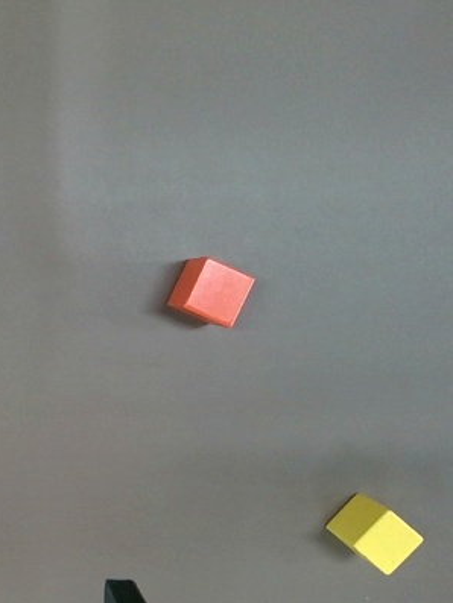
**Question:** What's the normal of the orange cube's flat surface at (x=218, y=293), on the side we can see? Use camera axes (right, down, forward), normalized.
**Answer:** x=0.37, y=0.07, z=-0.93

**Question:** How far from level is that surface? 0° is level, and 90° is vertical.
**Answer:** 2 degrees

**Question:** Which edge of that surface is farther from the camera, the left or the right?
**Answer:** right

